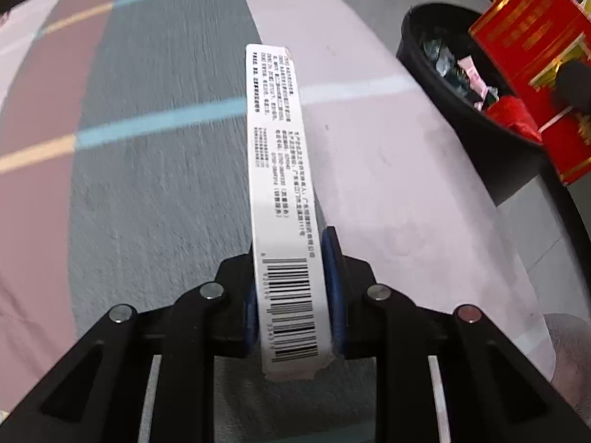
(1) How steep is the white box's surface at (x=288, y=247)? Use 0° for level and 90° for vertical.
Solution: 13°
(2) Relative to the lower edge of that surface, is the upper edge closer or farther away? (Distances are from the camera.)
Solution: farther away
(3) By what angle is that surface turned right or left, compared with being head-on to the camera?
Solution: 15° right
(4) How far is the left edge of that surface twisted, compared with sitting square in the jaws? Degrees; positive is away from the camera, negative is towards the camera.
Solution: -15
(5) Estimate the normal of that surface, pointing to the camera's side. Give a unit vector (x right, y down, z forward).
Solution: x=0.27, y=-0.33, z=-0.90
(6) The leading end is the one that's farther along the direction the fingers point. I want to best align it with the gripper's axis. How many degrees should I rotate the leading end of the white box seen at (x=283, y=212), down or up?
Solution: turn it 46° down
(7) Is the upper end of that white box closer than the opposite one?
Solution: no
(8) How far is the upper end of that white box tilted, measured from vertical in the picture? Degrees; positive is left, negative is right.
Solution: 5
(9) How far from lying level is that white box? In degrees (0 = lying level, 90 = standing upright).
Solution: 2°
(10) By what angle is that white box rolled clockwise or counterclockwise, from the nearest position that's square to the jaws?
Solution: 8° counterclockwise
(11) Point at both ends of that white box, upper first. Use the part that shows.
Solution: (x=269, y=42) and (x=299, y=380)
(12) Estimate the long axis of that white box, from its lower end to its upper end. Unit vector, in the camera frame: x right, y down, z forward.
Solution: x=-0.10, y=-0.95, z=0.29
